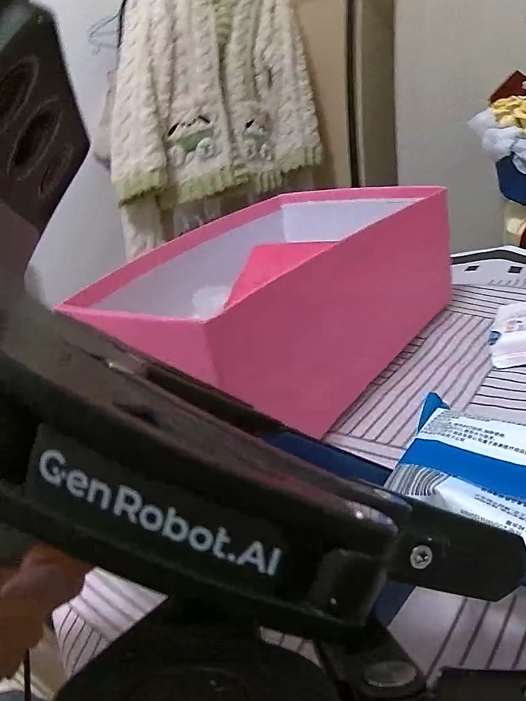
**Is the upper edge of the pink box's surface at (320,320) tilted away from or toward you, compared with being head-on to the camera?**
Toward

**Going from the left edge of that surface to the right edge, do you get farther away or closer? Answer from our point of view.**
Farther away

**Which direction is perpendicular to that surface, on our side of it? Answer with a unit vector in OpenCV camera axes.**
(0.73, 0.11, -0.67)

